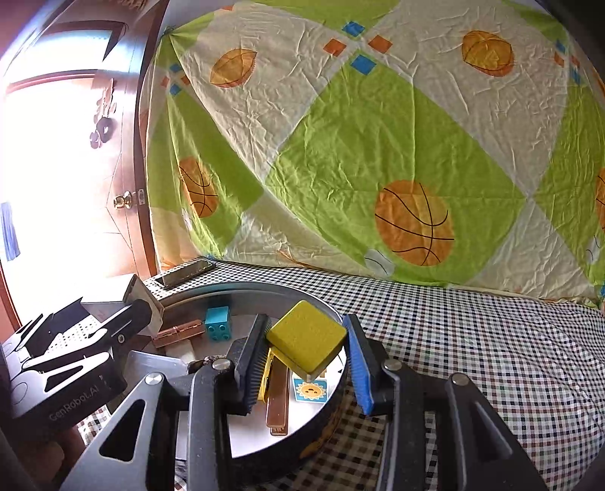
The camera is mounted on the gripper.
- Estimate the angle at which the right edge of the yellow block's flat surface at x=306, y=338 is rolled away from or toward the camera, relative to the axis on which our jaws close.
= toward the camera by 1°
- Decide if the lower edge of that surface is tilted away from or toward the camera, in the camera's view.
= toward the camera
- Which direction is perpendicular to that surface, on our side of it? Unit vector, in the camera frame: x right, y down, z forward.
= [-0.03, -0.67, -0.74]
